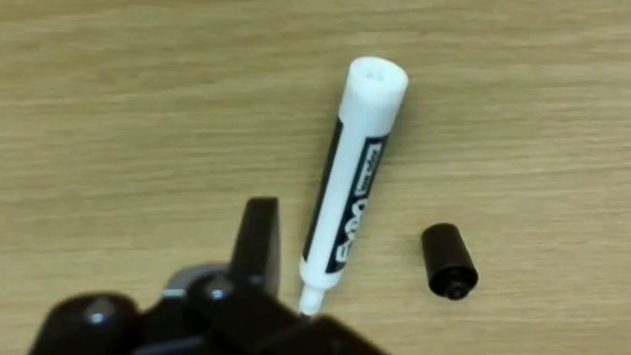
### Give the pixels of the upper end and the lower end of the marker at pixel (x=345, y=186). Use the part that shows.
(x=382, y=58) and (x=307, y=315)

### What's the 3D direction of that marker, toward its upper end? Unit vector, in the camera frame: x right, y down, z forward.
[0.19, -0.75, -0.63]

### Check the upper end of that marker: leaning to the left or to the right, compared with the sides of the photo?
To the right

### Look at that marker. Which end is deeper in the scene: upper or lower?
The lower end

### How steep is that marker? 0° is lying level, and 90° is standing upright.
1 degree

